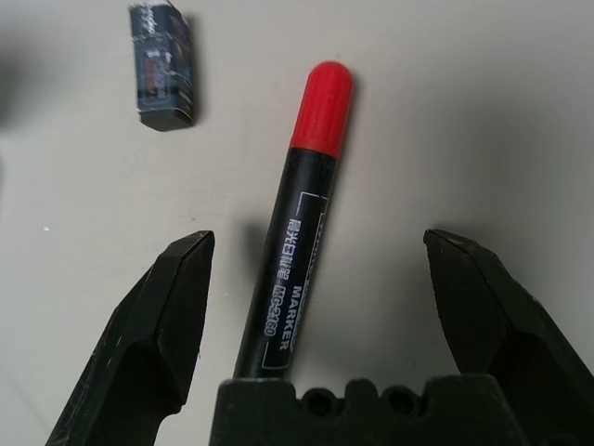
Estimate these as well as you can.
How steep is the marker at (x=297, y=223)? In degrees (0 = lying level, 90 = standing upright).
2 degrees
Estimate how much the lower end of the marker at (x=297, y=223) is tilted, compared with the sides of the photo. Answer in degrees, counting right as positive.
-14
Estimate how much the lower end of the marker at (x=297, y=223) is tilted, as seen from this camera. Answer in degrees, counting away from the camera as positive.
0
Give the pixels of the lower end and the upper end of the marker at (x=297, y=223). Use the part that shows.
(x=258, y=382) and (x=336, y=62)
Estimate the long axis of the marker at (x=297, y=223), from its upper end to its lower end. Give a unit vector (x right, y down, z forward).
[-0.24, 0.97, 0.00]
